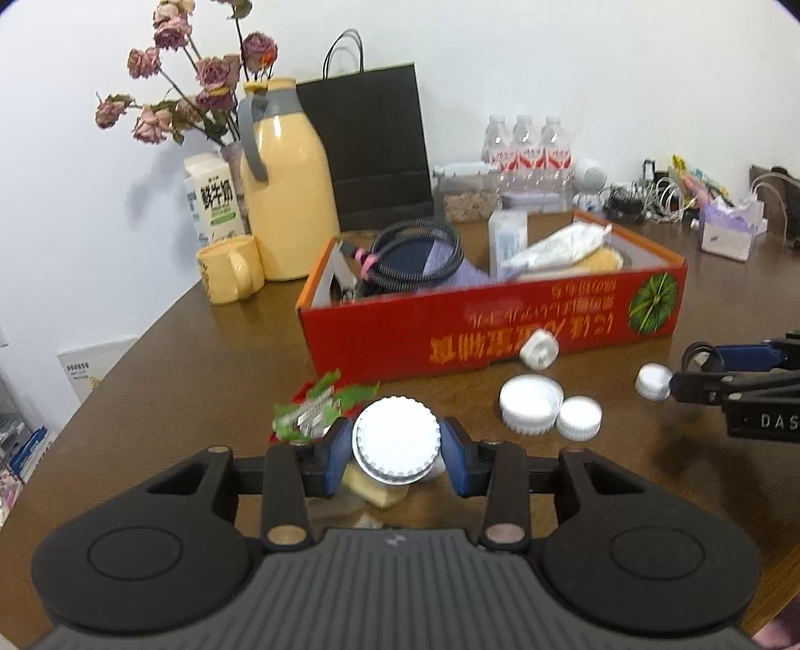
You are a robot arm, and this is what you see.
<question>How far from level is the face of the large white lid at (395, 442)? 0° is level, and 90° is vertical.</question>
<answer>29°</answer>
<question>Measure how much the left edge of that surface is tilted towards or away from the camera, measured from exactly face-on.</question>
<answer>1° away from the camera</answer>
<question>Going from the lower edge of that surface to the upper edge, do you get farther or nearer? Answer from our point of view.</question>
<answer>Farther</answer>
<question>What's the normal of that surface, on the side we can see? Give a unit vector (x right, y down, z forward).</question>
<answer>[-0.01, -0.56, -0.83]</answer>
